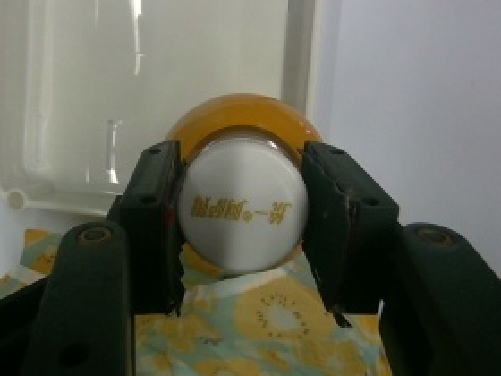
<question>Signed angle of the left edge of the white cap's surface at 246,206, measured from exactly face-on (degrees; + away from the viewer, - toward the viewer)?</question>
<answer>-3</answer>
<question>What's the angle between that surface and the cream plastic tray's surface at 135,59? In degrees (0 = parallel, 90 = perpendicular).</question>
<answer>5°.</answer>
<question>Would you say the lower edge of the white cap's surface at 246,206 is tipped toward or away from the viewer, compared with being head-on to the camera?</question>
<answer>Away from the viewer.</answer>
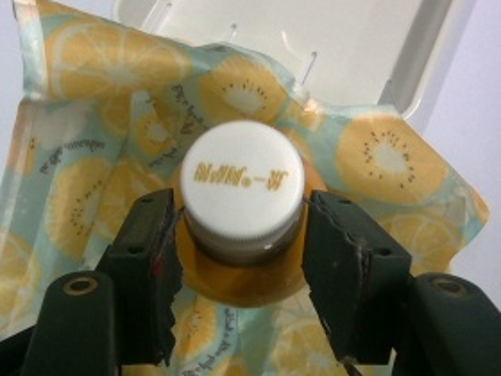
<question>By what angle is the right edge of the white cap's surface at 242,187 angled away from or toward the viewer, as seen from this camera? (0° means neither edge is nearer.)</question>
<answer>0°.</answer>
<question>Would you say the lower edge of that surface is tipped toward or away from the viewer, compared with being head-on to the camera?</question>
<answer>Toward the viewer.</answer>
